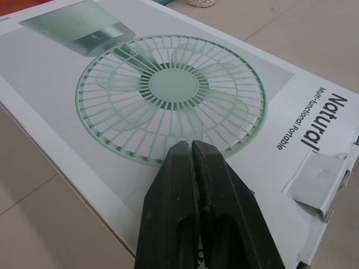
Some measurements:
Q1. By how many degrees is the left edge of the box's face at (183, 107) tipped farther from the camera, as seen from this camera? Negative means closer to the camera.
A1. -5

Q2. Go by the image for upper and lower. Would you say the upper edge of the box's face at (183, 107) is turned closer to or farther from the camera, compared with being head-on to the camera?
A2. Farther

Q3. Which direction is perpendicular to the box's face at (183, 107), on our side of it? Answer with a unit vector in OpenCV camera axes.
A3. (0.05, -0.60, -0.80)

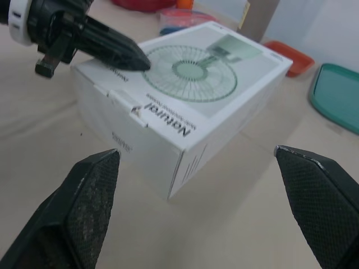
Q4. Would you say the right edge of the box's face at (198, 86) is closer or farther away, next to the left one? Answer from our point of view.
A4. Farther away

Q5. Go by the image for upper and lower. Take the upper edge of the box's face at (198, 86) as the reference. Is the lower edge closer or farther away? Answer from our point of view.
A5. Closer

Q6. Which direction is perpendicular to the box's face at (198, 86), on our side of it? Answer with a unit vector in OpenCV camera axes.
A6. (0.16, -0.66, -0.73)

